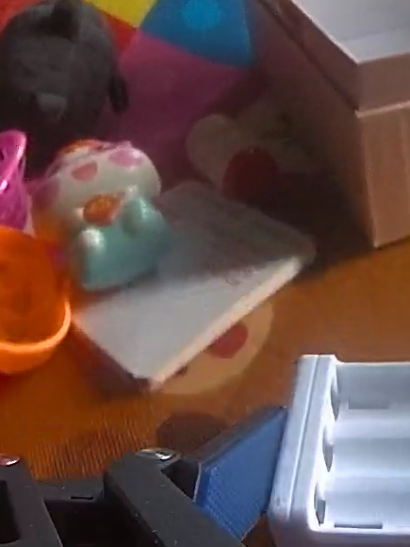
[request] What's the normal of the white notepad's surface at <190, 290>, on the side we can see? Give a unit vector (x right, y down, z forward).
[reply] x=-0.23, y=-0.74, z=-0.63
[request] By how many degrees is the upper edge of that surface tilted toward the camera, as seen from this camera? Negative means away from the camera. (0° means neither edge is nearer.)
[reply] -48
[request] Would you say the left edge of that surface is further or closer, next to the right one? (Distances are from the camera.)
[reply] Further
